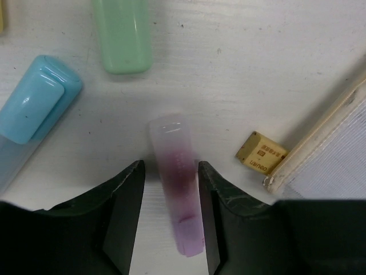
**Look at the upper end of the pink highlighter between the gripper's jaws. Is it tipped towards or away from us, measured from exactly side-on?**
towards

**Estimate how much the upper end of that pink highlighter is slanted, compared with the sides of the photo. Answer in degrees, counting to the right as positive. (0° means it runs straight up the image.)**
-11

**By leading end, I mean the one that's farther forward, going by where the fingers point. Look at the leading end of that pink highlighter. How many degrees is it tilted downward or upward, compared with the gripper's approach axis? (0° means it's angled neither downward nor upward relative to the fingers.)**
65 degrees up

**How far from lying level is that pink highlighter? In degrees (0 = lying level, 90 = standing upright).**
3 degrees

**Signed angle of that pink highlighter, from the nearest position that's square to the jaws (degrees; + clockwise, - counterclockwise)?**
-10

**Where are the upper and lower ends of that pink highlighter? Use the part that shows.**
[166, 115] and [193, 255]

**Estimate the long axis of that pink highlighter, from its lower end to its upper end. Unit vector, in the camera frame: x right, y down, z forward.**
(-0.15, -0.89, -0.42)

